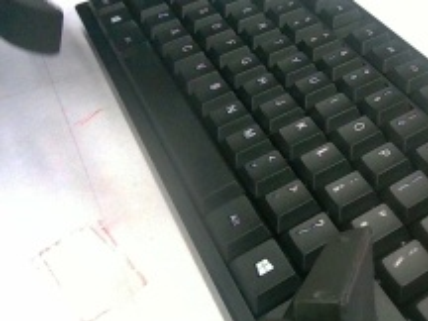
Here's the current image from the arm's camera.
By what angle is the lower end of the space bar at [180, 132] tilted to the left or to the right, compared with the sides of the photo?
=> To the right by 30°
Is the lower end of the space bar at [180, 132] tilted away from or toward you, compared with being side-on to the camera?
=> Toward me
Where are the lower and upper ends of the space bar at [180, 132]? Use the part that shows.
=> [222, 204] and [131, 49]
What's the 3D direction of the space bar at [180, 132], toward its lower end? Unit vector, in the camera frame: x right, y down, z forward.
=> x=0.31, y=0.56, z=-0.77
